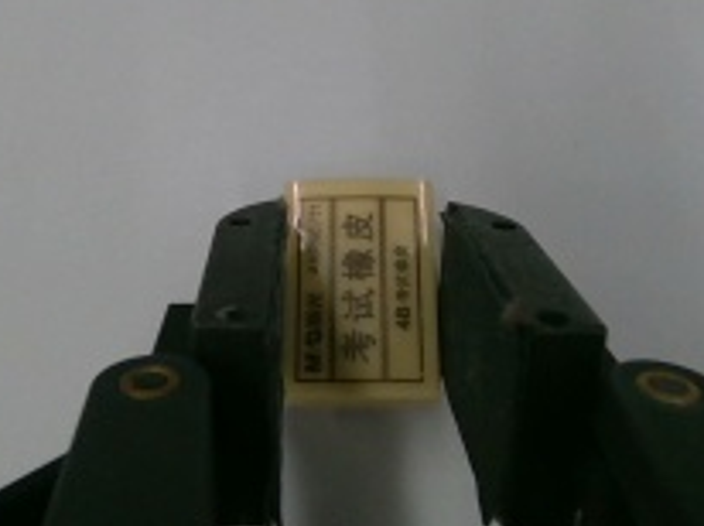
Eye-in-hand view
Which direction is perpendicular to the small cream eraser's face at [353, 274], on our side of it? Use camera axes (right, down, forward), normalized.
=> [-0.03, -0.19, -0.98]
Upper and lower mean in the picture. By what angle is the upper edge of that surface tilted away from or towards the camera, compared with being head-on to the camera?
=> Away from the camera by 10°.
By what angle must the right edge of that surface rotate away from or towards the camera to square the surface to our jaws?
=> Turn it away from the camera by 7°.
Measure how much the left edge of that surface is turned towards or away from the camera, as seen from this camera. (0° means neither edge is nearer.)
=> Away from the camera by 1°.
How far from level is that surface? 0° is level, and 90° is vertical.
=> 3°.
